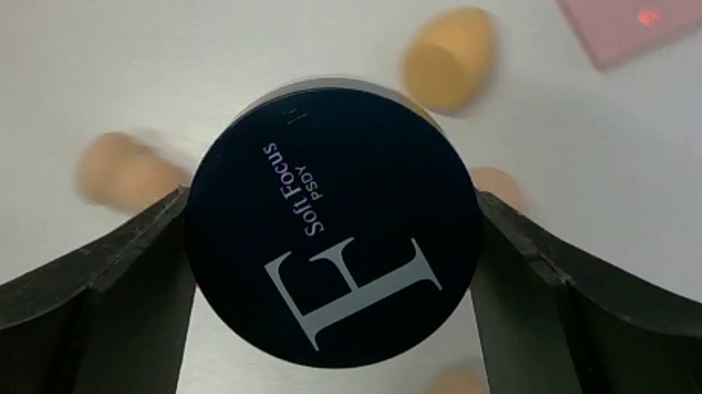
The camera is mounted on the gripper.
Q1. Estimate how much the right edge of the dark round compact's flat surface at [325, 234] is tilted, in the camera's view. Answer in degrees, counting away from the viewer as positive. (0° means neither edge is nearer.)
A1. -3

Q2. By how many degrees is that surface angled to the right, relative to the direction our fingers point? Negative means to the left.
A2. -1

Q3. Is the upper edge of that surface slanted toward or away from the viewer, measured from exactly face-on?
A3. Toward the viewer.

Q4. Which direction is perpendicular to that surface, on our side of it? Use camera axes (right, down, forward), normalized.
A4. (0.00, 0.29, -0.96)

